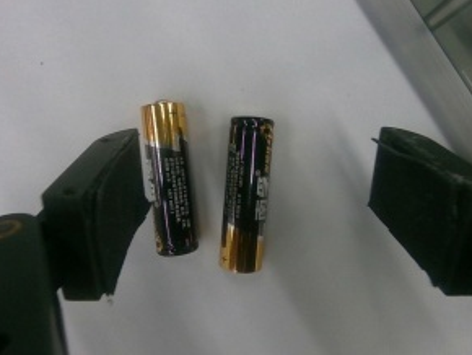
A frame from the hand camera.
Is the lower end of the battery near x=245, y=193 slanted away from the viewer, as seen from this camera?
yes

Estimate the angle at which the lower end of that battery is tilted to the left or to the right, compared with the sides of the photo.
to the left by 4 degrees

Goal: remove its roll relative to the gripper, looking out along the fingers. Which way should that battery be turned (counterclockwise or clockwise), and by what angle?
turn it counterclockwise by 3 degrees

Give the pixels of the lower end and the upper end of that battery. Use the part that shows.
x=240, y=272 and x=250, y=117

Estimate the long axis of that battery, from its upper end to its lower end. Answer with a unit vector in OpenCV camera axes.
x=-0.06, y=0.99, z=0.13

